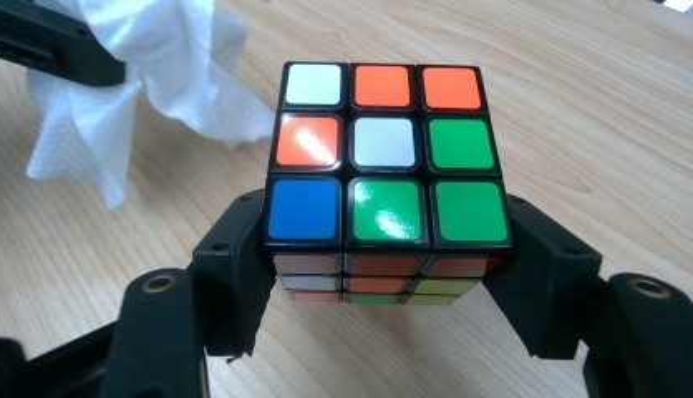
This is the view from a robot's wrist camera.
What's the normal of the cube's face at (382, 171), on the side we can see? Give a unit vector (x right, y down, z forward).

x=0.00, y=-0.45, z=-0.89

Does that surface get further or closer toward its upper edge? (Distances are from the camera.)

further

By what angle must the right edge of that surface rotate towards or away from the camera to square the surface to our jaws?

turn it 1° away from the camera

